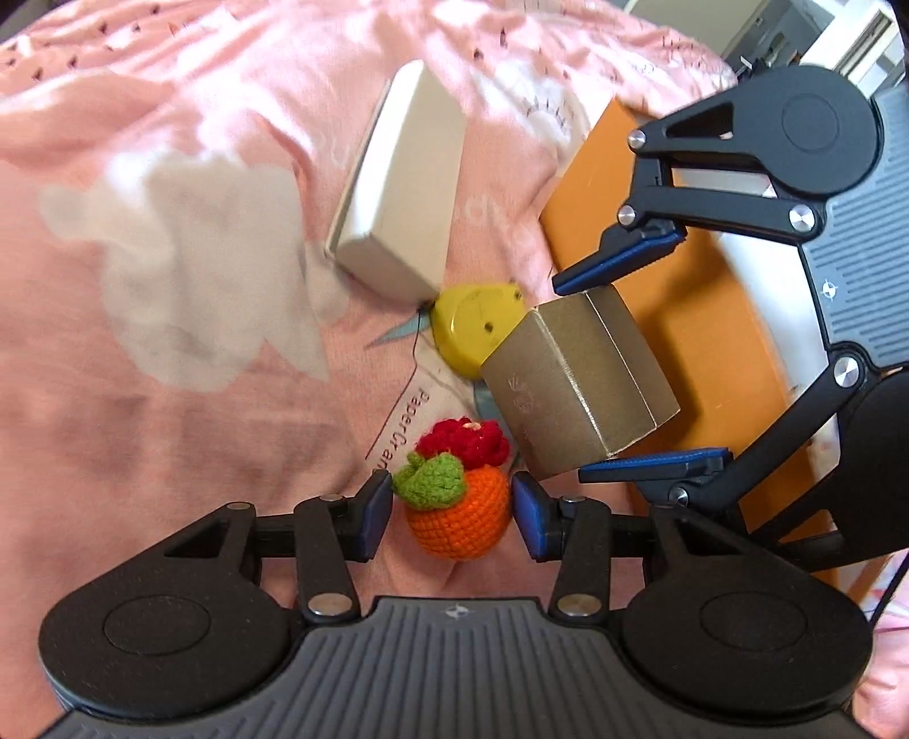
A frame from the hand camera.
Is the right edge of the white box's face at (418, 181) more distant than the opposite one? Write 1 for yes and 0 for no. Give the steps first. Normal (right, down, forward): (0.83, -0.09, -0.55)
Result: 1
